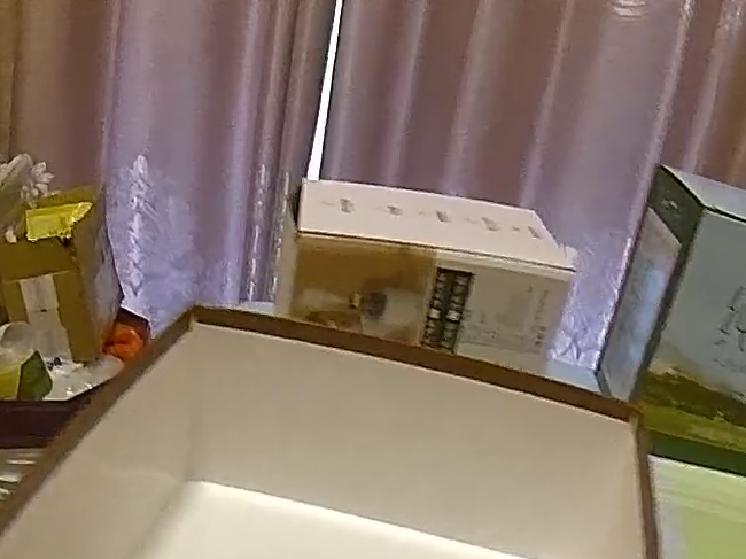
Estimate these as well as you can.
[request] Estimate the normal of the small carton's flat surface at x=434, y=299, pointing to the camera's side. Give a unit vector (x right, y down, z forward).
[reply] x=0.06, y=0.35, z=-0.94
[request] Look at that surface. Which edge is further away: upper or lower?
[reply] the lower edge
